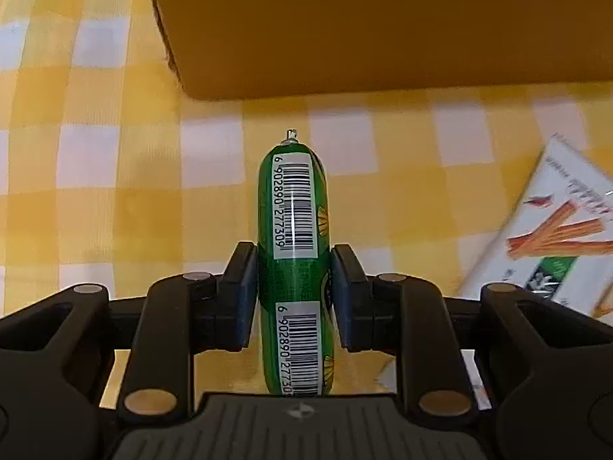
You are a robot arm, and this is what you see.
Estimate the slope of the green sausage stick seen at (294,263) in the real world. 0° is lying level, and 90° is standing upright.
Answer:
3 deg
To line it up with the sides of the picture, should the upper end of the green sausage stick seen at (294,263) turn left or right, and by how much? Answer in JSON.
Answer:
{"turn": "none", "degrees": 0}
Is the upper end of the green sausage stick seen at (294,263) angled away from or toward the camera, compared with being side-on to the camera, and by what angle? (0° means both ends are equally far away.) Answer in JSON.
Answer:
{"direction": "away", "degrees": 7}
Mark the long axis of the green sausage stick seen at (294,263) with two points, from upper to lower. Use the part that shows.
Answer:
(294,129) and (295,395)
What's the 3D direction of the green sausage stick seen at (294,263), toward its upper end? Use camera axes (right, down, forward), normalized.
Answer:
x=-0.01, y=-0.98, z=0.18
